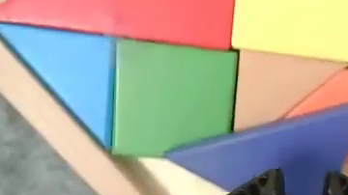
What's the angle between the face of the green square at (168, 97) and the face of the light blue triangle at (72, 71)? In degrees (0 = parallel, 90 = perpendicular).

1°

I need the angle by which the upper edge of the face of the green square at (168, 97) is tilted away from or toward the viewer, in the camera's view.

9° toward

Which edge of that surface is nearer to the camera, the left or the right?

Right

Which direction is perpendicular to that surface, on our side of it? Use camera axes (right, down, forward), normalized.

[-0.20, 0.15, -0.97]

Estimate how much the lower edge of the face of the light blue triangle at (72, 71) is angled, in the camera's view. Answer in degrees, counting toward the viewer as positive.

-7

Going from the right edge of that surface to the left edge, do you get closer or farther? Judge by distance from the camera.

Farther

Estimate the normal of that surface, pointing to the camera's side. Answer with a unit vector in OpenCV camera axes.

[-0.20, 0.17, -0.96]

